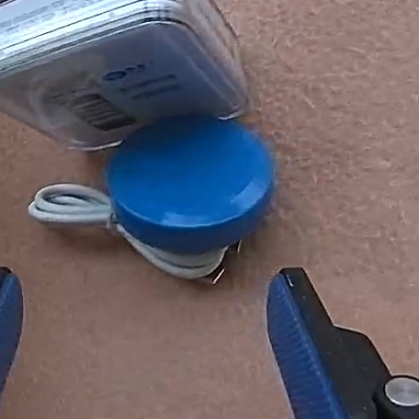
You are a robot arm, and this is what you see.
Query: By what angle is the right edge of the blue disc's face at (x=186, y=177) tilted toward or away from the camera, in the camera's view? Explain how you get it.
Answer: Normal (right, down, forward): (0.01, -0.65, -0.76)
Result: Toward the camera by 2°
